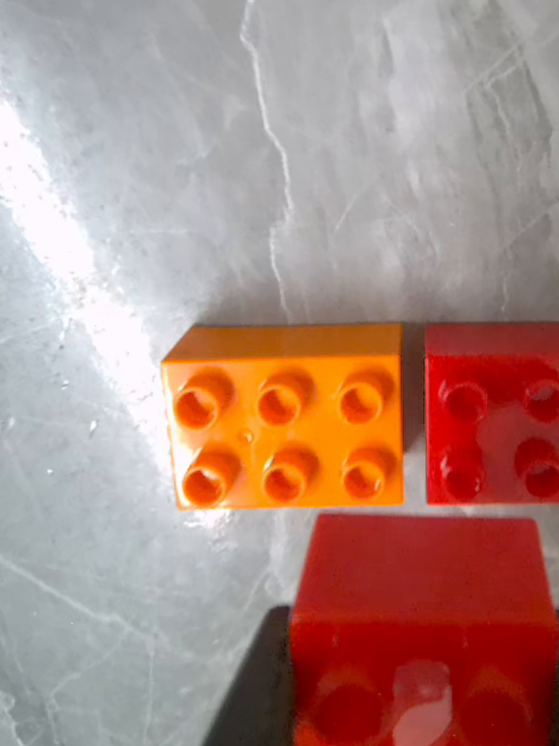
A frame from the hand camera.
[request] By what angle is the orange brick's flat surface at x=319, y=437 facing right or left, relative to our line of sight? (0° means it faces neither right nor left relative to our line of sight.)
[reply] Left by 8°.
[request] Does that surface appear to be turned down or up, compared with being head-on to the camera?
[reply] Down.
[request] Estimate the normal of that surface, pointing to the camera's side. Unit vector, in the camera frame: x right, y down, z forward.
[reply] [-0.17, 0.38, -0.91]
